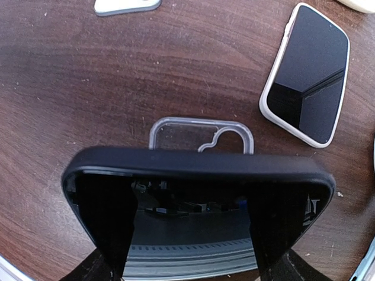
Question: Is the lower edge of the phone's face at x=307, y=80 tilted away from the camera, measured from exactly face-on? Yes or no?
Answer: no

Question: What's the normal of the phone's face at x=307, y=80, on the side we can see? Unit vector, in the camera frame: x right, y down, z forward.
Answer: [-0.01, -0.11, -0.99]

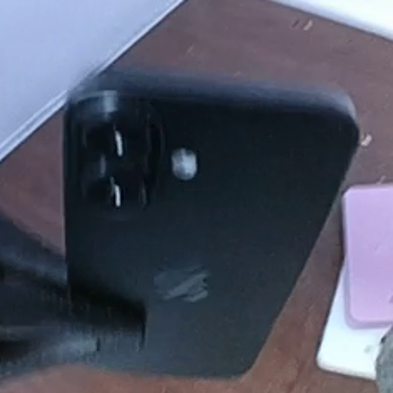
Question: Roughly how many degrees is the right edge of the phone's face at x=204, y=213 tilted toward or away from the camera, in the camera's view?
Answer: away by 4 degrees

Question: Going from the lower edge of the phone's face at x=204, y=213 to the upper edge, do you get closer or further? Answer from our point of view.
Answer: closer

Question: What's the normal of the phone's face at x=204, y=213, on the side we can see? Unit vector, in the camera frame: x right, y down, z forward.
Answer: [0.04, 0.73, -0.68]

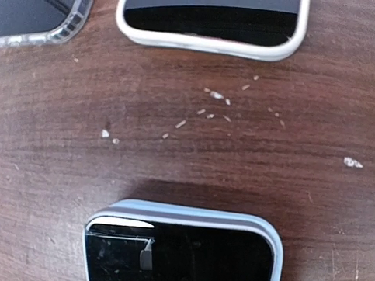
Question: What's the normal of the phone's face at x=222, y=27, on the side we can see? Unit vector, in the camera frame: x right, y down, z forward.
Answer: [-0.16, -0.01, -0.99]

